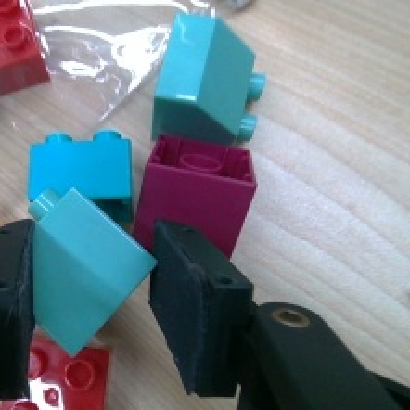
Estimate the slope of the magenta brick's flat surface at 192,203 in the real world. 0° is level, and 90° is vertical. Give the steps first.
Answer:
Normal (right, down, forward): [0.03, 0.33, -0.94]
Up: [0.15, -0.27, -0.95]
Result: 36 deg
